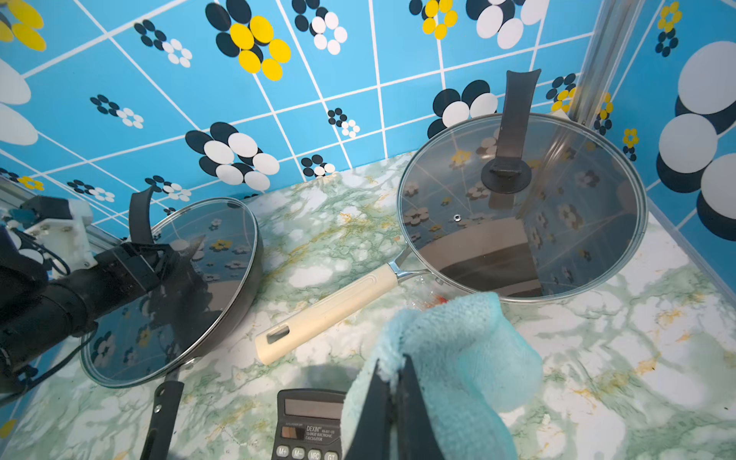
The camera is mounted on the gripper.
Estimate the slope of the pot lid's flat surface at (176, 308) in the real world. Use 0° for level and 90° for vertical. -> 1°.
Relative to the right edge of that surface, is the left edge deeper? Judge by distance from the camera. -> Yes.
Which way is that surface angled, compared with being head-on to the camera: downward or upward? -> Upward.
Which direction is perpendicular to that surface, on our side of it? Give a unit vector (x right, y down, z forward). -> x=-0.28, y=-0.58, z=-0.76
